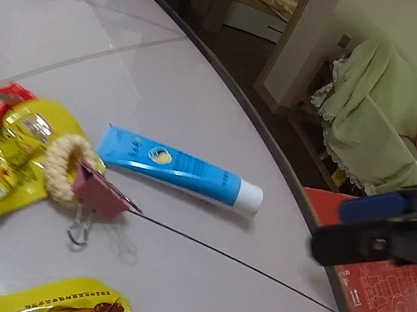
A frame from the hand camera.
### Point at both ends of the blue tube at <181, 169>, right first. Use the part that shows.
<260, 204> and <100, 139>

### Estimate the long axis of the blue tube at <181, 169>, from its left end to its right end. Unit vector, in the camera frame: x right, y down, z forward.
(0.94, 0.35, 0.01)

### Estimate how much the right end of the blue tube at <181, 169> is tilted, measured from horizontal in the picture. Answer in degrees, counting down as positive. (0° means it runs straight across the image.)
22

